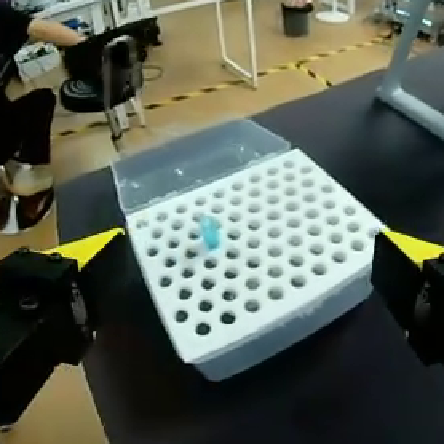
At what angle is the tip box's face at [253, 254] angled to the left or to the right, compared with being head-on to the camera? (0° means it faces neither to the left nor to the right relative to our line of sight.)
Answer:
3 deg left
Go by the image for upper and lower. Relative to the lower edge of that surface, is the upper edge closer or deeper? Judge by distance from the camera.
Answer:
deeper
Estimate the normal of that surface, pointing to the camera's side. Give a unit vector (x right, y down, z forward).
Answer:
[-0.11, -0.64, -0.76]
